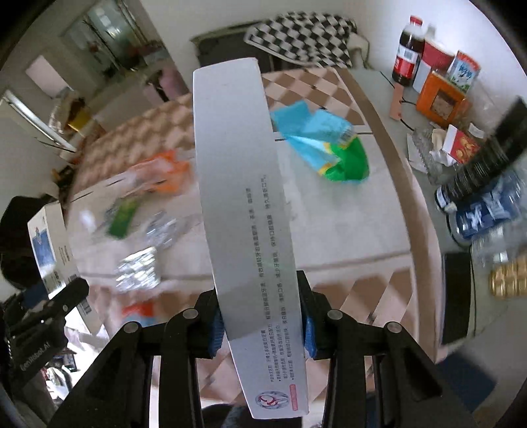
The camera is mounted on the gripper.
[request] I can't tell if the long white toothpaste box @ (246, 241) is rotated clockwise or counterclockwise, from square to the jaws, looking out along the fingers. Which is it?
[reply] counterclockwise
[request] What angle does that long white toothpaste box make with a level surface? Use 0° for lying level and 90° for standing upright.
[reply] 20 degrees
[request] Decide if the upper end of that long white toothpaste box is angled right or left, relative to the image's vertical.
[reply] left
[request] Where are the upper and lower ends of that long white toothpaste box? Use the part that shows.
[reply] (223, 60) and (281, 419)
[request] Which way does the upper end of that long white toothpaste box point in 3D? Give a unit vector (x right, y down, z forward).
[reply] (-0.15, -0.99, 0.05)
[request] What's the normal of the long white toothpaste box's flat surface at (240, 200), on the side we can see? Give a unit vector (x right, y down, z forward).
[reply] (0.00, -0.03, -1.00)
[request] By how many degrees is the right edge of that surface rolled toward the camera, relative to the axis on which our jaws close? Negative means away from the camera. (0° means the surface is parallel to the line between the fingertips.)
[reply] 0
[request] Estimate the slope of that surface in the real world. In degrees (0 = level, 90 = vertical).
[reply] 22 degrees
